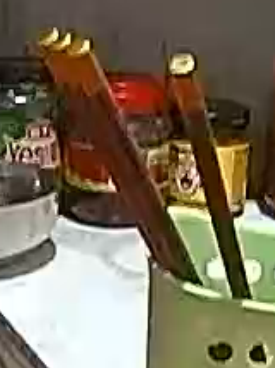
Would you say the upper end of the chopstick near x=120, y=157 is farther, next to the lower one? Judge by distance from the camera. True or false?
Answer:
False
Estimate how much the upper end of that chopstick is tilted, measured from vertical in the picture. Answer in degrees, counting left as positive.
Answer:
28
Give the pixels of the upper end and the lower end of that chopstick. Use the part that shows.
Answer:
x=52, y=28 and x=188, y=287
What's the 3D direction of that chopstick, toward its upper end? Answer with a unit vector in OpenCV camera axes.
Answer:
x=-0.34, y=-0.65, z=-0.68
